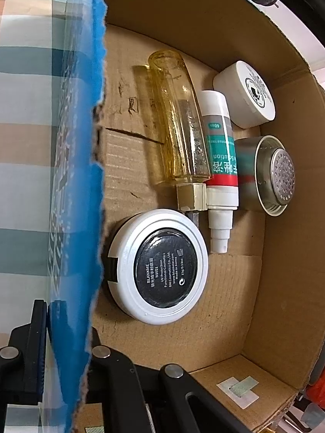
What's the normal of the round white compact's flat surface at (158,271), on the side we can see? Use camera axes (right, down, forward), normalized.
[0.55, -0.11, -0.82]

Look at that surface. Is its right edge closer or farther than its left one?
Farther.

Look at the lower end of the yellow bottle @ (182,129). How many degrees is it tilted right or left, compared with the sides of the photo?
Right by 12 deg.

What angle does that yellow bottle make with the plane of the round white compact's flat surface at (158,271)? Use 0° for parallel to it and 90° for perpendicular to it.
3 deg.

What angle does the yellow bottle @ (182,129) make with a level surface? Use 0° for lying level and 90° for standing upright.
3 deg.

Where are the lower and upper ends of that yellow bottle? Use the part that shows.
(193,212) and (159,50)

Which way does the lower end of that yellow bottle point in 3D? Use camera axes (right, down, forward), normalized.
[0.04, 1.00, -0.05]

